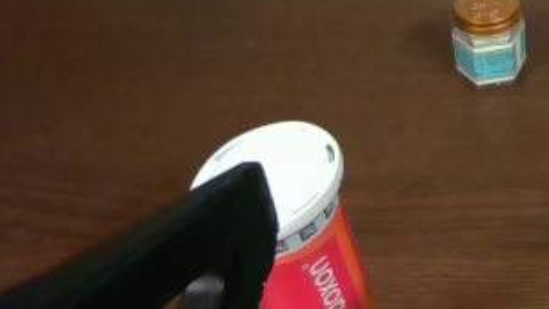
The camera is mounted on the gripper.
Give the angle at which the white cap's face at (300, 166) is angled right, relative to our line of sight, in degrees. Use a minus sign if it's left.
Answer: -16
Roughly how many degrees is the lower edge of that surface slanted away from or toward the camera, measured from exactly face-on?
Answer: toward by 43 deg
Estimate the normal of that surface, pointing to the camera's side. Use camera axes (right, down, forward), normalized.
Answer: x=-0.22, y=-0.68, z=-0.70
